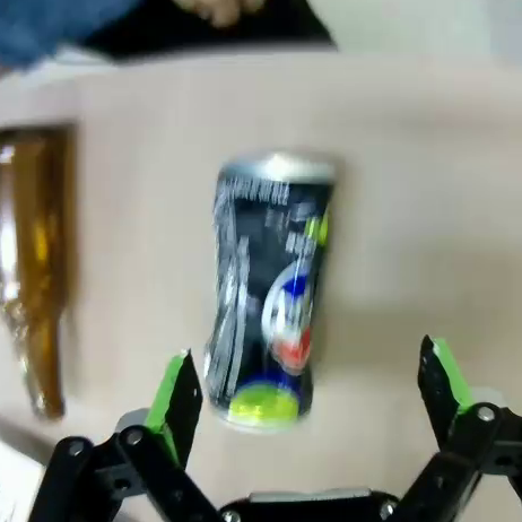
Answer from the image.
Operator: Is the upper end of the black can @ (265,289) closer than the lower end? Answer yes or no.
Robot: Yes
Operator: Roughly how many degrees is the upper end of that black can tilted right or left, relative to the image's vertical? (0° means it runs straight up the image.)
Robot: Right by 6 degrees
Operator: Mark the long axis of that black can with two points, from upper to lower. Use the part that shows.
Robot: (281,150) and (251,427)
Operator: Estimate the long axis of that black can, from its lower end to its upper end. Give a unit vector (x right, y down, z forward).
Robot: (0.10, -0.97, -0.21)
